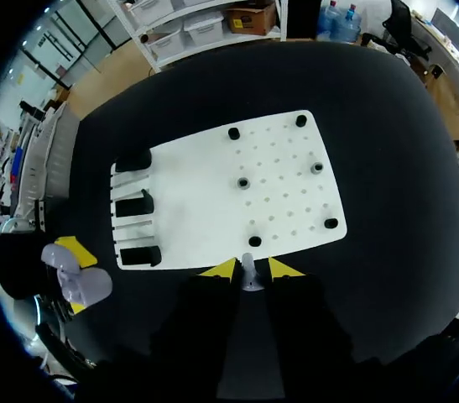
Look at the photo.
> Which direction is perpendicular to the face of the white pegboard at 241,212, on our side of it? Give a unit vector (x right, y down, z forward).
(-0.20, -0.12, -0.97)
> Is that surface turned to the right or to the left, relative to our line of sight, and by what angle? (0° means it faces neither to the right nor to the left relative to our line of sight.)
8 degrees left
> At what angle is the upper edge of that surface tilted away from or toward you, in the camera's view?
4 degrees away
